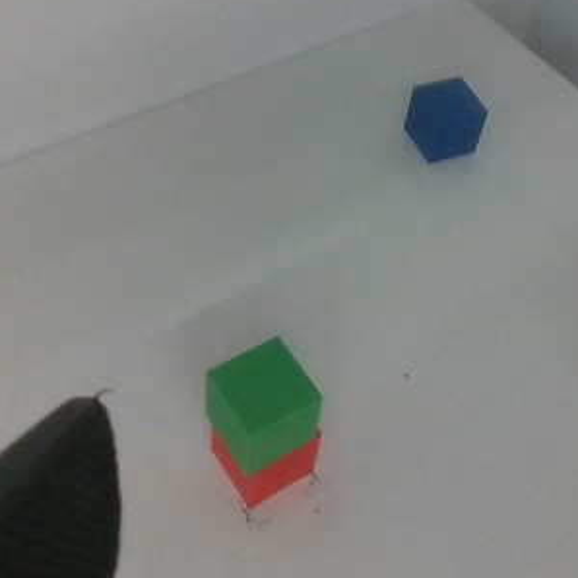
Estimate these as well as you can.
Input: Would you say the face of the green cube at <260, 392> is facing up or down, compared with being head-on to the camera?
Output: up
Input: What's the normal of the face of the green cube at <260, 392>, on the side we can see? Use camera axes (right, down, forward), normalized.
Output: (0.04, -0.57, -0.82)
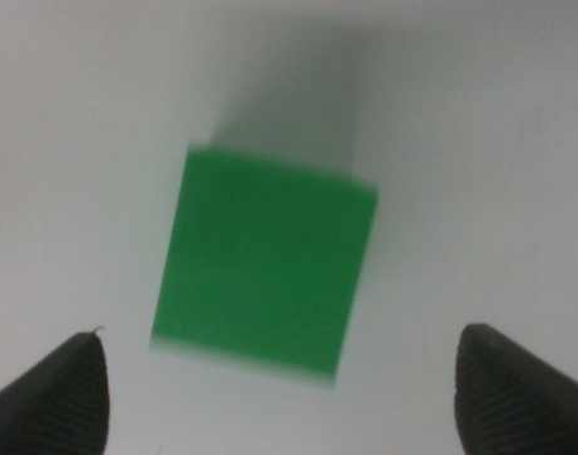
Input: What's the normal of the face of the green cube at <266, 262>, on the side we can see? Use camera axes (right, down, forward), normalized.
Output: (0.07, 0.13, -0.99)
